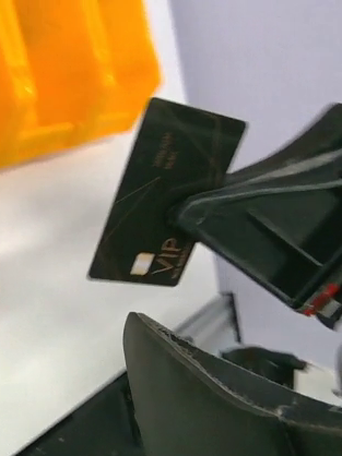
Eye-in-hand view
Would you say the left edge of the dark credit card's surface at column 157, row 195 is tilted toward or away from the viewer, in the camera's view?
Toward.

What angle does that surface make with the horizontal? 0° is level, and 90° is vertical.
47 degrees.

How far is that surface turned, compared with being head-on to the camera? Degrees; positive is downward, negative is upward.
21

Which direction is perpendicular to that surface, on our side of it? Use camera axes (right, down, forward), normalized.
(0.47, 0.38, -0.79)

